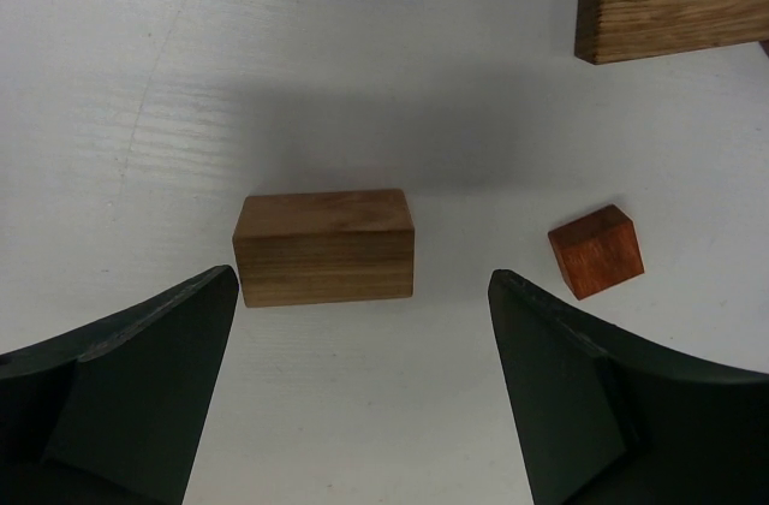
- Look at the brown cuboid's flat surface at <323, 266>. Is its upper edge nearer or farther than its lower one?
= nearer
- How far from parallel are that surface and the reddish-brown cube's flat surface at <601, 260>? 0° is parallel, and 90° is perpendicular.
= 2°
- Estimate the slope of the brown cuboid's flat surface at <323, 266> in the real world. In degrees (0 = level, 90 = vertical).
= 1°
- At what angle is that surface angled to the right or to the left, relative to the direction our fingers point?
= 5° to the right
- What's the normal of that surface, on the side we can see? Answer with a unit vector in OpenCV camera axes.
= (0.09, 0.55, -0.83)
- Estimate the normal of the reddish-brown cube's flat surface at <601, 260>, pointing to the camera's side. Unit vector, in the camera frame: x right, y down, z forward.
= (0.06, 0.56, -0.83)
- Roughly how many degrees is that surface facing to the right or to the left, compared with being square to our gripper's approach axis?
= 3° to the right
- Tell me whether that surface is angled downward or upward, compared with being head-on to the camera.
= downward
